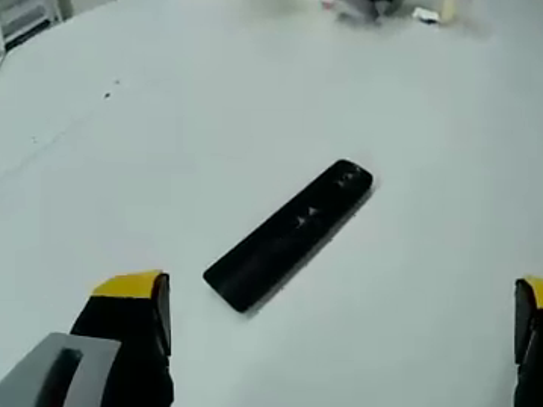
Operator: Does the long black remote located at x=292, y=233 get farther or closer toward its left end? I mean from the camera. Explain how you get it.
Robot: Ends: left x=222, y=298; right x=361, y=166
Axis, right to left (right, down, forward): x=-0.70, y=0.60, z=-0.39
Result: closer
